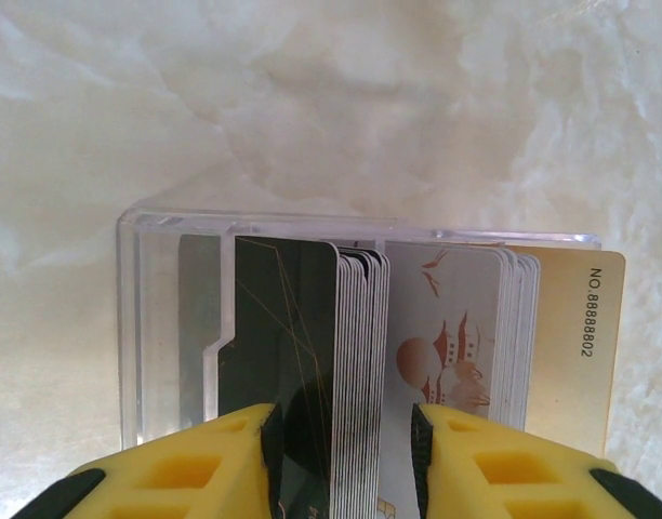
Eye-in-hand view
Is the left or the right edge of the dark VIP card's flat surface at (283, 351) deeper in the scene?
The left edge
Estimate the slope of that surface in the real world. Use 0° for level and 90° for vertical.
64°
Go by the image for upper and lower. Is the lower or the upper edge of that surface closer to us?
The upper edge
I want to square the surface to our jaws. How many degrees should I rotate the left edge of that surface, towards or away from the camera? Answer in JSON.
{"turn": "towards", "degrees": 34}
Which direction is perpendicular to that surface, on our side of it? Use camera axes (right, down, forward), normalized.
(-0.59, 0.08, -0.80)
